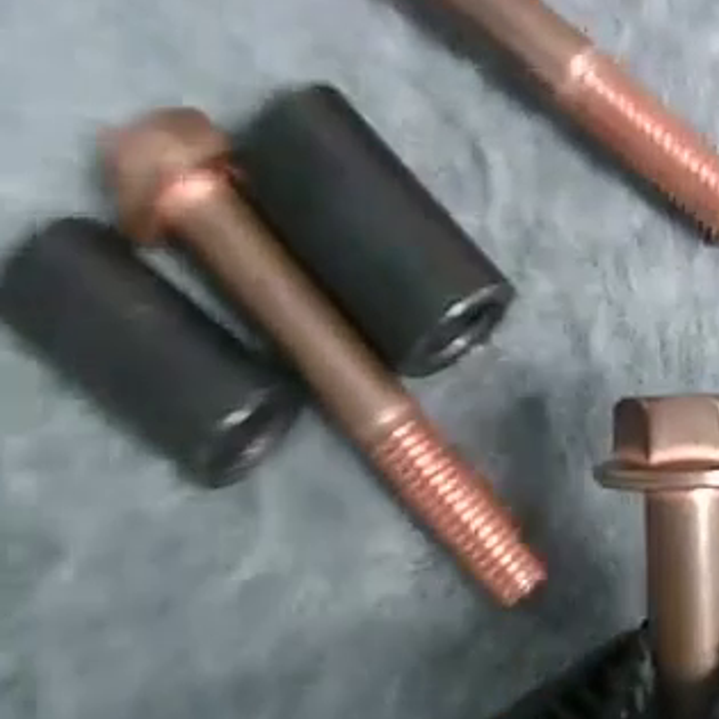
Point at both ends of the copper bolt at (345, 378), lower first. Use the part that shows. (533, 590) and (122, 124)
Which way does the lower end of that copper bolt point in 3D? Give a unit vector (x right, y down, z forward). (0.63, 0.76, -0.15)
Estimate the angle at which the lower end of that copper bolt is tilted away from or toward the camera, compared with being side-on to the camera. Toward by 9 deg
